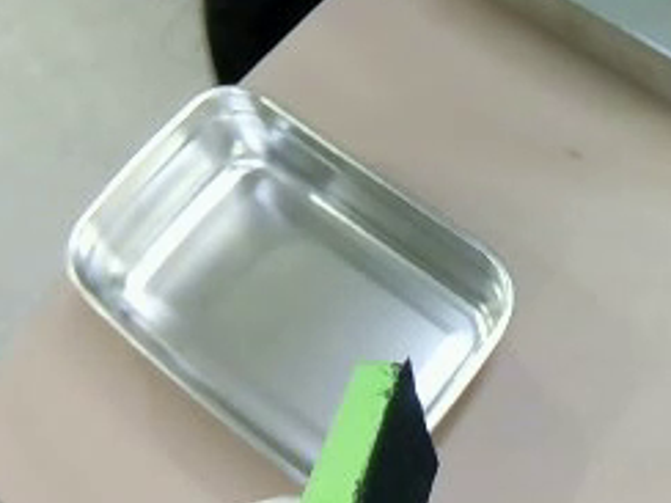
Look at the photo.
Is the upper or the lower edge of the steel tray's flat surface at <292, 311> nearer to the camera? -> Lower.
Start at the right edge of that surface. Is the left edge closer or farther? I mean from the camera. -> Farther.
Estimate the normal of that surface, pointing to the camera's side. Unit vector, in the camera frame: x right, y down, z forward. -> (-0.12, -0.39, -0.91)
